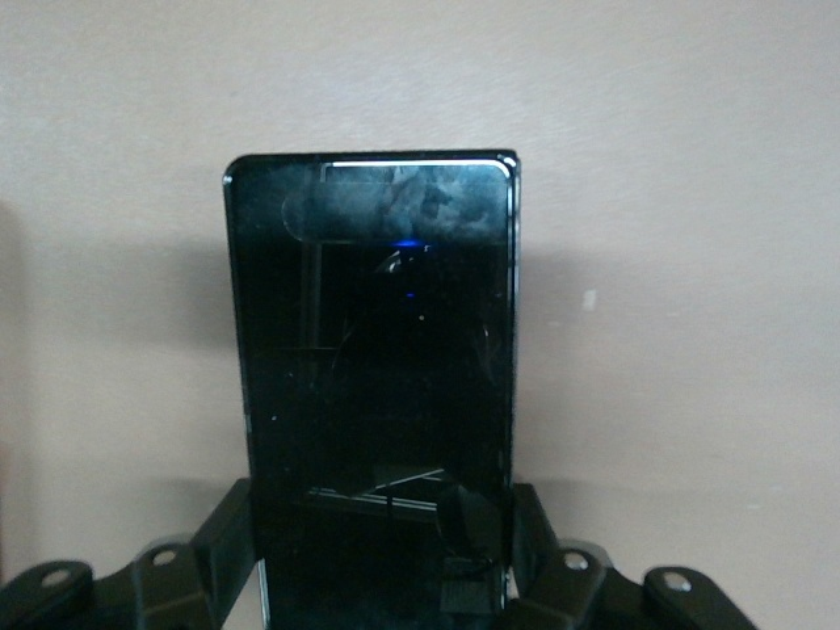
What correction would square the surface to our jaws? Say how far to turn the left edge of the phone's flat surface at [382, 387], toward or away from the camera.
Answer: Turn it toward the camera by 2 deg.
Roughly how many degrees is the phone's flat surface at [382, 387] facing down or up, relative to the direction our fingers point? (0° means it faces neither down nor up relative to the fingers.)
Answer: Down by 5 deg.
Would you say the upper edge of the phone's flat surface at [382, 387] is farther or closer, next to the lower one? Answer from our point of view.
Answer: Closer.
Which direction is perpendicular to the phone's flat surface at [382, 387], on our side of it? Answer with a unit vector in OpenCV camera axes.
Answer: [-0.04, 0.19, -0.98]
